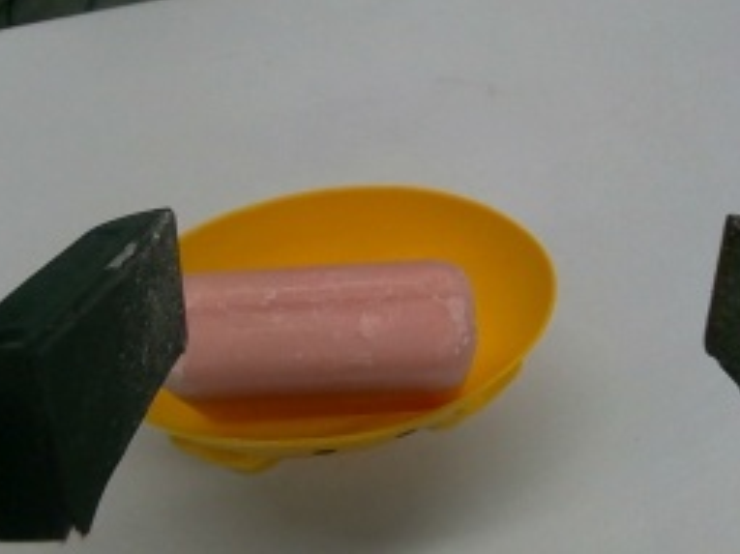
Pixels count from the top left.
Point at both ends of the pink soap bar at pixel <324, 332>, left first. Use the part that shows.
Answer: <166, 336> and <474, 328>
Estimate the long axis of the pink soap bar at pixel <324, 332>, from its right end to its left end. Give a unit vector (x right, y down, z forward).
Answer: (-1.00, 0.02, 0.02)
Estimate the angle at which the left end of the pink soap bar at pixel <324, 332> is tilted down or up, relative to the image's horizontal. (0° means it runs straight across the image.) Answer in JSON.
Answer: {"direction": "down", "degrees": 1}
